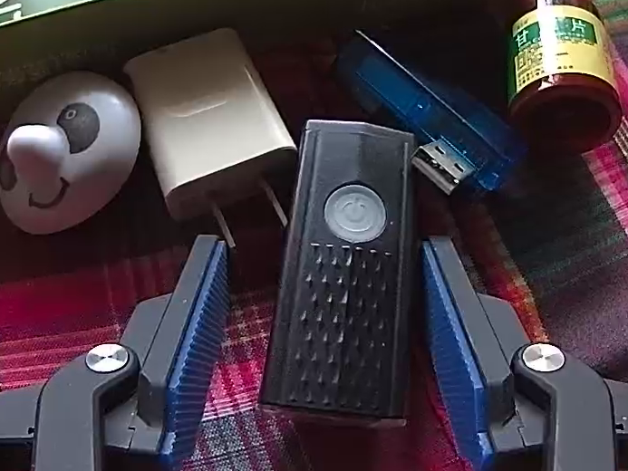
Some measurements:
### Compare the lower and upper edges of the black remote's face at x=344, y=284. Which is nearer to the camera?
Lower.

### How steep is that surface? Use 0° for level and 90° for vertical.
3°.

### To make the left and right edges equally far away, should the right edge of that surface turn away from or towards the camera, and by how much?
Turn it towards the camera by 3°.

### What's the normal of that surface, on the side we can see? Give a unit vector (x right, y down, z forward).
(0.00, -0.39, -0.92)

